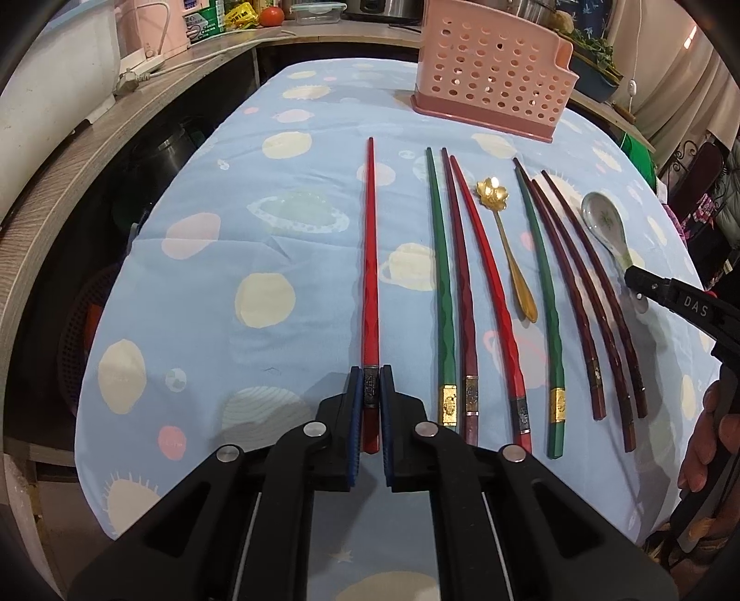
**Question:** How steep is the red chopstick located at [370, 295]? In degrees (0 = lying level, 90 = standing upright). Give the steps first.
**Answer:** Ends: upper [370, 137]; lower [370, 453]
Axis, lower to upper (right, down, forward): (0.00, -0.87, 0.49)
Up: (0.05, -0.46, -0.89)
Result: 2°

